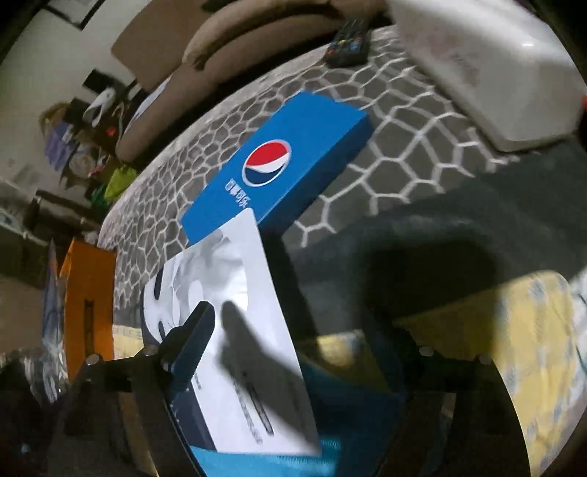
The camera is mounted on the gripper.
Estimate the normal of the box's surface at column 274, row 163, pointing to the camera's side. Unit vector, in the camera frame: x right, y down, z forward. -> [-0.44, -0.30, -0.85]
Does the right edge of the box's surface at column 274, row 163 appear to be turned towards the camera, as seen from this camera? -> yes
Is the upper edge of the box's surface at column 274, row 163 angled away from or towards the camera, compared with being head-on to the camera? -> away
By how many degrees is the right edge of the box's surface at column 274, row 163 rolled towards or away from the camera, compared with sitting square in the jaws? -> towards by 28°
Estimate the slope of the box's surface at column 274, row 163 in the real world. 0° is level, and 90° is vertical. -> 2°
